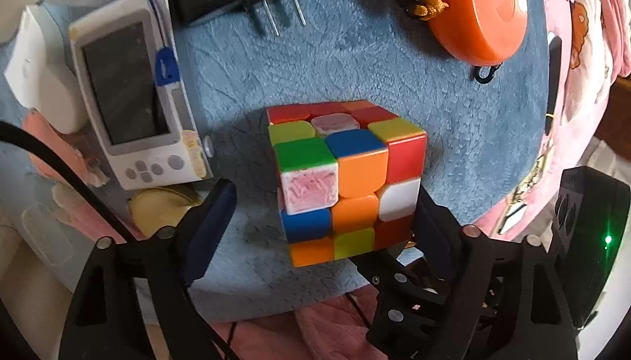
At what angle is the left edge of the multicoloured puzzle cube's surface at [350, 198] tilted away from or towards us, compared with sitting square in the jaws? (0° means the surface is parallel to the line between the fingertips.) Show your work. Normal (right, down, forward): [0.20, 0.52, -0.83]
Line between the fingertips: [1.00, 0.00, 0.01]
Result: 11° towards.
